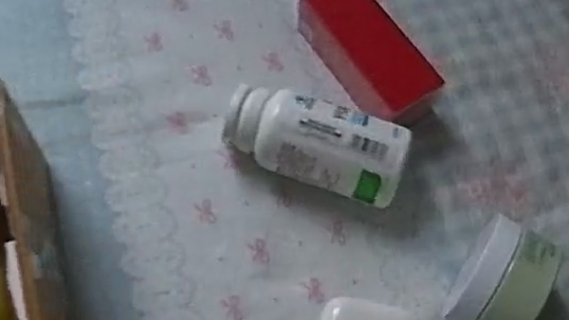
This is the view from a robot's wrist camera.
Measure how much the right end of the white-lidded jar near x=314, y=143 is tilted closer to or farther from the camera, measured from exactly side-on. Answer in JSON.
{"direction": "closer", "degrees": 6}
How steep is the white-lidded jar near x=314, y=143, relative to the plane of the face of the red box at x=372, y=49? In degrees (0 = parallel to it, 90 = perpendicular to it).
0°.
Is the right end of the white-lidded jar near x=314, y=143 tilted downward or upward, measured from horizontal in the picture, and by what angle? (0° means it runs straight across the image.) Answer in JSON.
{"direction": "down", "degrees": 22}
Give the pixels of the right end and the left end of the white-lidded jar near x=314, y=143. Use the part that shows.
x=401, y=178 and x=227, y=109
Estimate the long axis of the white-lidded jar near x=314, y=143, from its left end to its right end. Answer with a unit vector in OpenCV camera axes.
[0.92, 0.37, -0.14]
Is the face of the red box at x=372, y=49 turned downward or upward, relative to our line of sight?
Up.
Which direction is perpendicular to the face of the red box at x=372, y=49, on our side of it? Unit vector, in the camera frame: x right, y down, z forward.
[-0.01, -0.34, -0.94]
